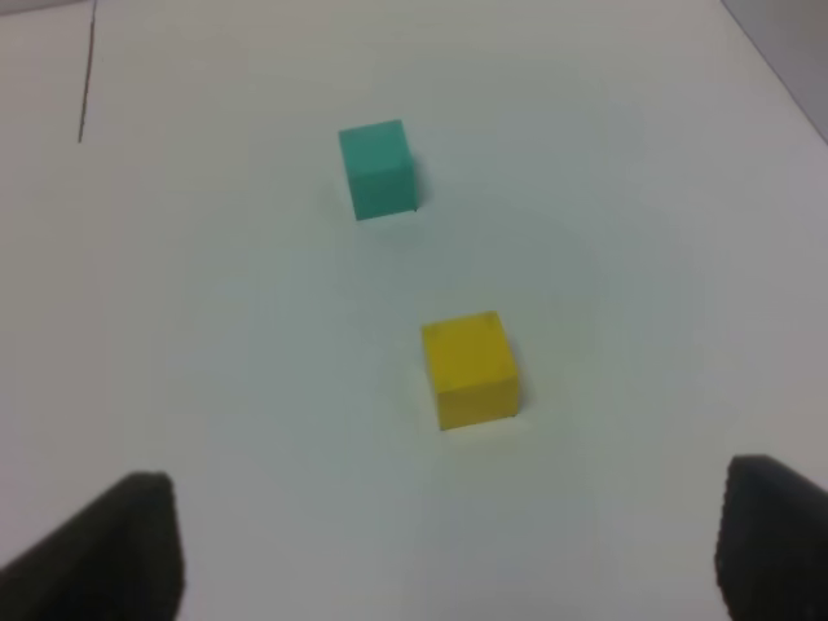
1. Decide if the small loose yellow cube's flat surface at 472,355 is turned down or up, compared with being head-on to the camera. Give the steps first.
Normal (right, down, forward): (-0.09, -0.63, -0.77)
Result: Up
